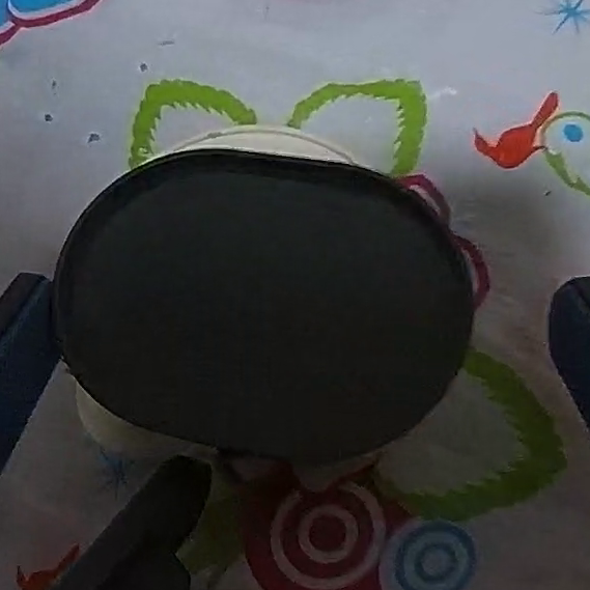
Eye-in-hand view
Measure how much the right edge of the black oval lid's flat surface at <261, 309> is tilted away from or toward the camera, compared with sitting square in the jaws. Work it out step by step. Normal (right, down, forward): (-0.10, -0.26, -0.96)
Line between the fingertips: (1.00, 0.00, -0.01)
Result: 5 deg toward
